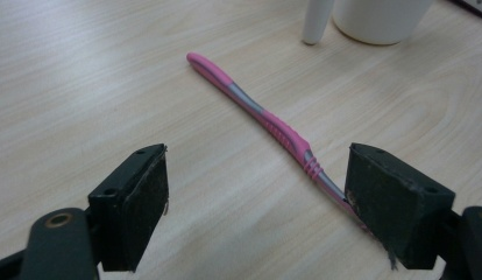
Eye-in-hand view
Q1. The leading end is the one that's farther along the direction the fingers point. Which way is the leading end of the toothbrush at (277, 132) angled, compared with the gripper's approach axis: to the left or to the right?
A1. left

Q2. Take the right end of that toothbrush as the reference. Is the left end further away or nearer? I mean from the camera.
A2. further away

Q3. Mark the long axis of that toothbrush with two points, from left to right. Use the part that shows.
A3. (192, 49) and (369, 221)

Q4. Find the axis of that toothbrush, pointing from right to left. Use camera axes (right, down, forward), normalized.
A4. x=-0.62, y=-0.67, z=0.40

